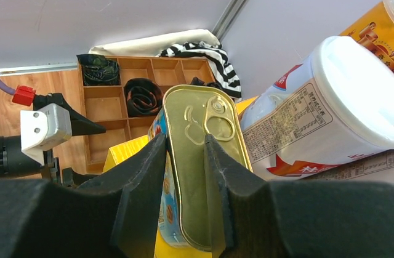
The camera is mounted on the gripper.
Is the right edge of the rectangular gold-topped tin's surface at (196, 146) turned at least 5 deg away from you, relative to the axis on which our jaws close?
Yes
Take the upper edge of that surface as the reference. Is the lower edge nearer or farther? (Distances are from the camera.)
Nearer
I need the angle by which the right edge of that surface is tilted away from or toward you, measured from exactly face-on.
Away from me by 24 deg
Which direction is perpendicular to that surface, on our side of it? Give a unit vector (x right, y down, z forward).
(0.38, -0.40, -0.83)
